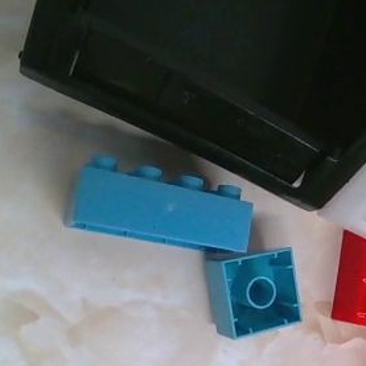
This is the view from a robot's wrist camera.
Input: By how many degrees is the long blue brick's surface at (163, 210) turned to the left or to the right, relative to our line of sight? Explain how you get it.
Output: Normal (right, down, forward): x=0.30, y=-0.12, z=-0.95
Result: to the right by 15 degrees
